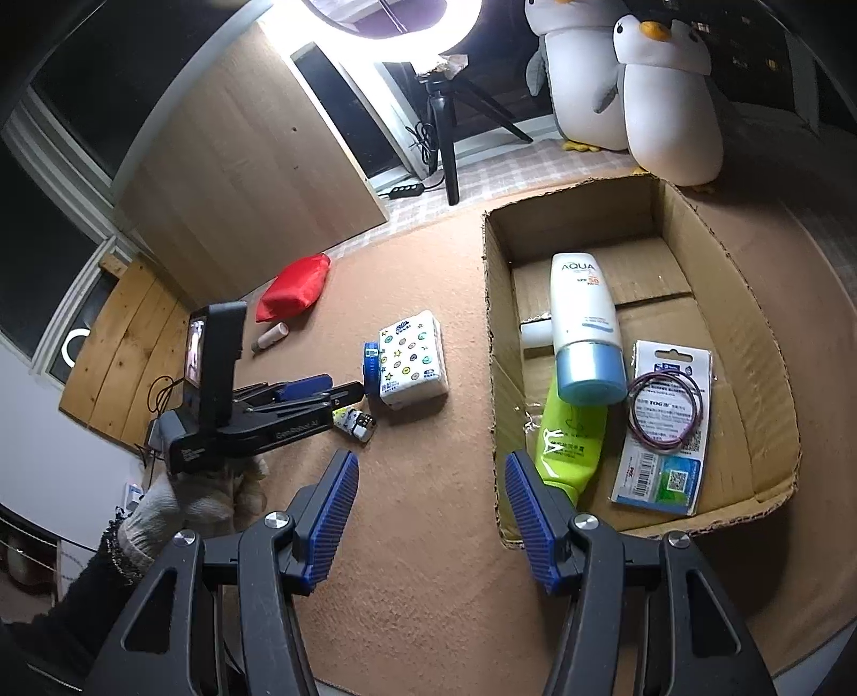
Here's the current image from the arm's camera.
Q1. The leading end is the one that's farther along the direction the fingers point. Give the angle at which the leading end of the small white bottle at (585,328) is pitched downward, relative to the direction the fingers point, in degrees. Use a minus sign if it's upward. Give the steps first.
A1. Ends: upper (571,251); lower (594,406)
Axis, lower to upper (right, down, forward): [0.20, -0.76, 0.62]
Fingers: [0.00, -0.19, 0.98]
Result: -40

